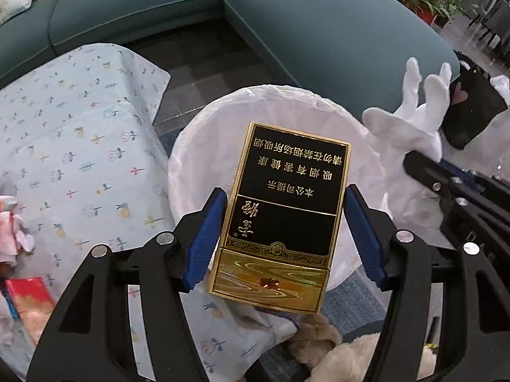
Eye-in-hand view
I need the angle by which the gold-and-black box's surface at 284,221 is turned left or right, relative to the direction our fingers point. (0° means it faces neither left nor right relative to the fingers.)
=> 4° right
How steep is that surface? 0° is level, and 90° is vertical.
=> 17°
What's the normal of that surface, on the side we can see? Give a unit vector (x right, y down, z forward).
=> x=-0.05, y=-0.12, z=-0.99
